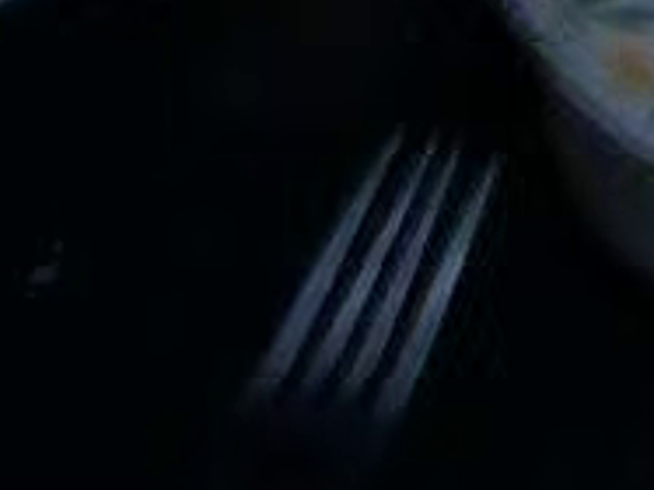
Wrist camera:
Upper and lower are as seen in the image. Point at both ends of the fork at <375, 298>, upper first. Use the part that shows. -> <446, 139> and <294, 477>
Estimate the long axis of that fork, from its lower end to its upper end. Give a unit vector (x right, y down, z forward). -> x=0.26, y=-0.61, z=0.75
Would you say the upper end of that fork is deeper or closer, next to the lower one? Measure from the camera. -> Deeper.
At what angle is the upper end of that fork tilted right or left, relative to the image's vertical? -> 24 degrees right.
